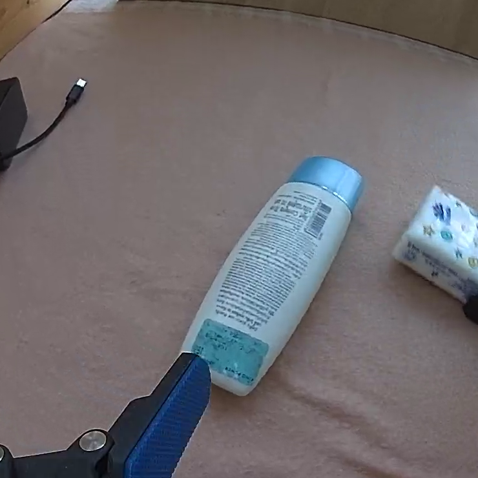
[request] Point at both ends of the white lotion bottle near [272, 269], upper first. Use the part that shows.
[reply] [334, 157] and [213, 383]
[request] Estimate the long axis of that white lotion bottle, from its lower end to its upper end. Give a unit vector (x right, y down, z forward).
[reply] x=0.47, y=-0.74, z=0.48
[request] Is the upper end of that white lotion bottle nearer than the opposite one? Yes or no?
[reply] no
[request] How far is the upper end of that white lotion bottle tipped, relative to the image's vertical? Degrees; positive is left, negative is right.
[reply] -28
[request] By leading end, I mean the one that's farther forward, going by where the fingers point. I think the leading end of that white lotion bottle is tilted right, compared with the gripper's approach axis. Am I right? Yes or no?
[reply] yes
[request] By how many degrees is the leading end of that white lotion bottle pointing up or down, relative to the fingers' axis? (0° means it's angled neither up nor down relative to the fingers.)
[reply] 38 degrees up
